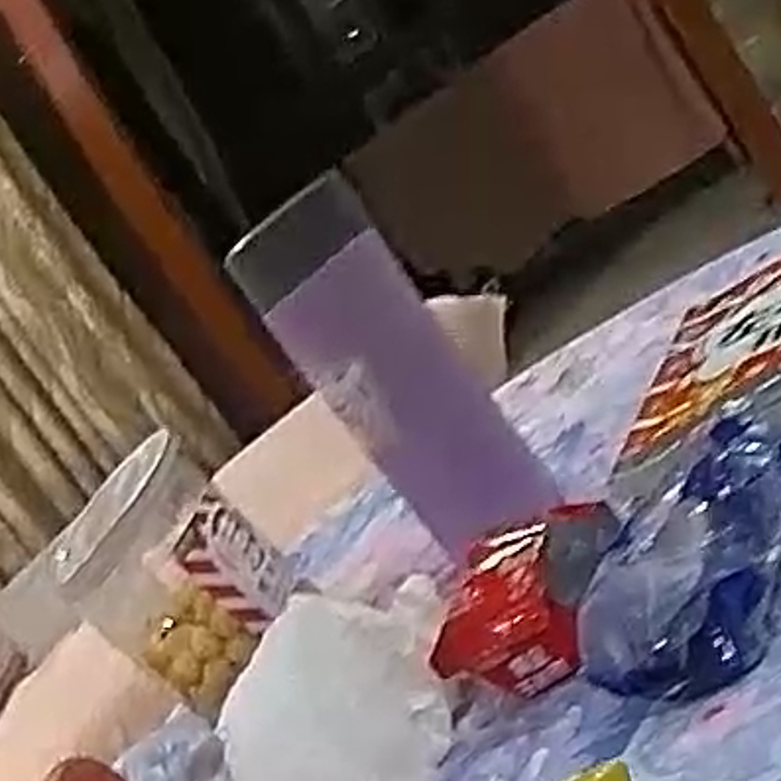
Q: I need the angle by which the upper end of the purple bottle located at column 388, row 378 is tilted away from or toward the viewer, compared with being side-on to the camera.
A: 8° toward.
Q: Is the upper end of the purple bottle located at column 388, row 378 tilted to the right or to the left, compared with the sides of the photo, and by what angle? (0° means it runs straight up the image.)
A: 36° left.
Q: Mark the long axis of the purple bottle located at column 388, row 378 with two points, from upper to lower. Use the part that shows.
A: column 272, row 213 and column 511, row 540
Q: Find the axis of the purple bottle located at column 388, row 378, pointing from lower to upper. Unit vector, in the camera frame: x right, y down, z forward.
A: x=-0.61, y=-0.78, z=-0.14
